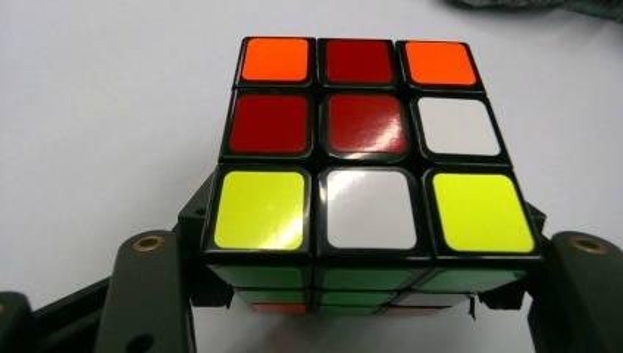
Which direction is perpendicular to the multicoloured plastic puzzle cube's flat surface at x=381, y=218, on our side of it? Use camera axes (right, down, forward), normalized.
(0.01, -0.50, -0.86)
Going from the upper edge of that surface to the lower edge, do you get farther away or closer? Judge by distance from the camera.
closer
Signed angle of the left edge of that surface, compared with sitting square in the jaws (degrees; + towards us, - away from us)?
0
